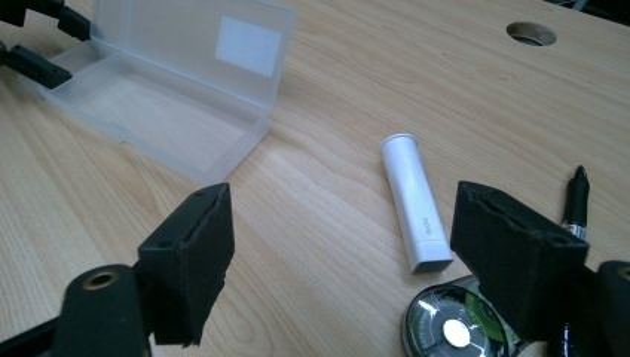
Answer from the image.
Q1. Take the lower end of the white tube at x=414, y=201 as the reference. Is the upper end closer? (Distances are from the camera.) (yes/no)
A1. no

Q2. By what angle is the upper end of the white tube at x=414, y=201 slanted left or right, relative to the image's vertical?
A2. left by 16°

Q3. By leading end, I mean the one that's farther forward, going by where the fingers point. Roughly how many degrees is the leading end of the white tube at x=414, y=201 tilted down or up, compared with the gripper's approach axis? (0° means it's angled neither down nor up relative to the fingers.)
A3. up by 37°

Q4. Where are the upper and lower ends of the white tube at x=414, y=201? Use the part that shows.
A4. x=394, y=134 and x=435, y=271

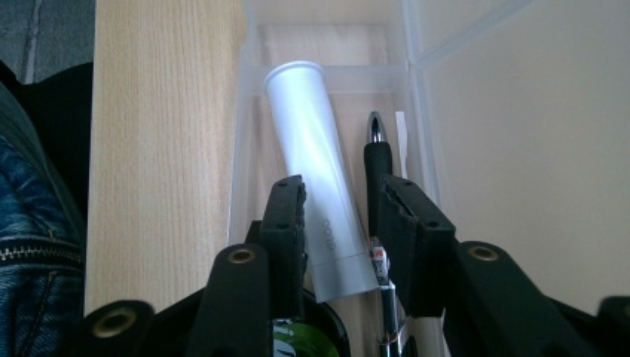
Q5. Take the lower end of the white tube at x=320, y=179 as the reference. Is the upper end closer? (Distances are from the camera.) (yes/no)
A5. no

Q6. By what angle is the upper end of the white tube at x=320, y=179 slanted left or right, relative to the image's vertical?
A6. left by 14°

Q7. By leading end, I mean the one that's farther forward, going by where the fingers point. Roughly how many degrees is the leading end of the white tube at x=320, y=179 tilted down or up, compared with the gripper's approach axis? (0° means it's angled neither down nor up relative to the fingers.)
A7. up by 61°

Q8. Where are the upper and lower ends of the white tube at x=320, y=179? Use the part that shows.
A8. x=290, y=63 and x=350, y=294

